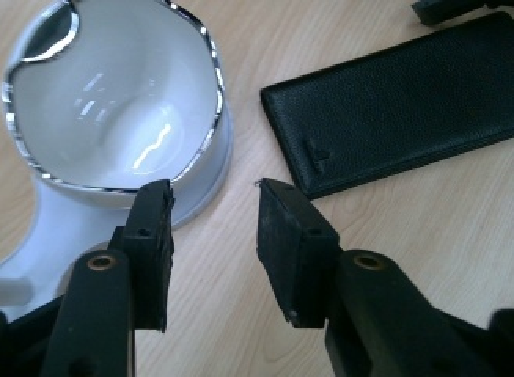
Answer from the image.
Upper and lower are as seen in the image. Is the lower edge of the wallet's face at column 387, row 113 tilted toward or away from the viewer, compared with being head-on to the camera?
toward
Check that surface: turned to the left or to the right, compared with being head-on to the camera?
right
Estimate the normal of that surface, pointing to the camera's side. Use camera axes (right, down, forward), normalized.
x=0.09, y=-0.23, z=-0.97
